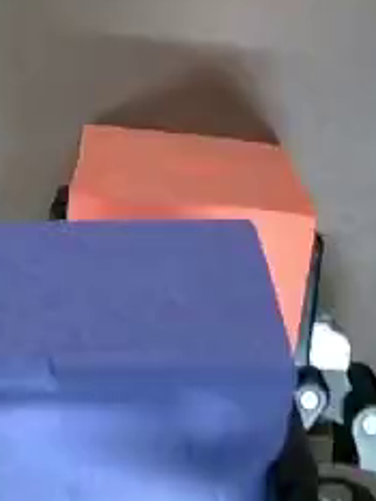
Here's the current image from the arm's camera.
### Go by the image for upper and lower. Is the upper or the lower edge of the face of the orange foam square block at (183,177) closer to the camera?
The lower edge

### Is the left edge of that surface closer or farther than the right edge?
Closer

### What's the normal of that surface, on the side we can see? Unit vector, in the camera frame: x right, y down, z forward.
x=0.10, y=-0.93, z=-0.35

